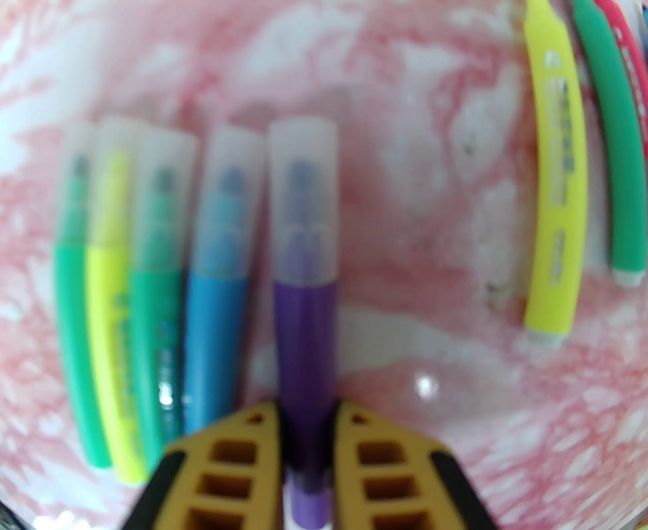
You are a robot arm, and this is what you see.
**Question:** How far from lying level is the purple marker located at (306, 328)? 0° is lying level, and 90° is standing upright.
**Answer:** 1°

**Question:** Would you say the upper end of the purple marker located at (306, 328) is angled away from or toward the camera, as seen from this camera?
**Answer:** toward the camera

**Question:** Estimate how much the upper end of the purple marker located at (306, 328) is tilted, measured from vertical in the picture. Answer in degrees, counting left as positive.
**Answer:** 1

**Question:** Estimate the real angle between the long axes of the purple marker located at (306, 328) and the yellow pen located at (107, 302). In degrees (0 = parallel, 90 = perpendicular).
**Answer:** 6°

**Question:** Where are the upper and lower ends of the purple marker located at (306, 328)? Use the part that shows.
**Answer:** (304, 116) and (309, 529)

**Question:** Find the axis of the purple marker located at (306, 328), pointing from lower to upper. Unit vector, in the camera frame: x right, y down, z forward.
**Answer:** x=0.00, y=-0.99, z=-0.16

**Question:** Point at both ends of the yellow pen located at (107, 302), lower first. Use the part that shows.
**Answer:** (135, 483) and (122, 116)

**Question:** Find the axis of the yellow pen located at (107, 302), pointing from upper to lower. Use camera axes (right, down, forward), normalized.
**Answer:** x=-0.09, y=0.99, z=0.11

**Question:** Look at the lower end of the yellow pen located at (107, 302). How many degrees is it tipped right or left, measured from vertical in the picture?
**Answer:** right by 2°

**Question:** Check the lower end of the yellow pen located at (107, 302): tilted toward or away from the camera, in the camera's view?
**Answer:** away from the camera

